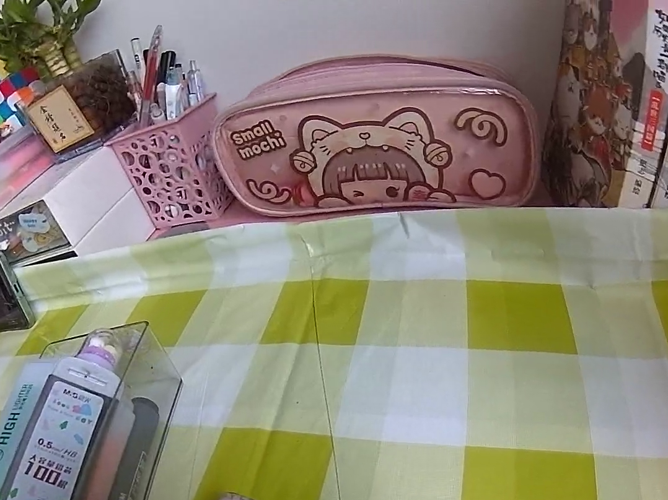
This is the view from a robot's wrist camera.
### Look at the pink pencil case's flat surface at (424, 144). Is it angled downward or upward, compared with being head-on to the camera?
downward

